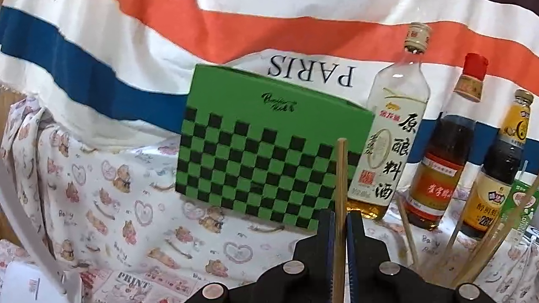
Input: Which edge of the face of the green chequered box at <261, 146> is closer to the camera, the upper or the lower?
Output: Upper.
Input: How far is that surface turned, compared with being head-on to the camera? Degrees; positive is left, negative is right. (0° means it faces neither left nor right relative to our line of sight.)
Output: 9
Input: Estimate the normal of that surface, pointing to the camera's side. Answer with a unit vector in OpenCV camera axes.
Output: x=-0.11, y=0.29, z=-0.95
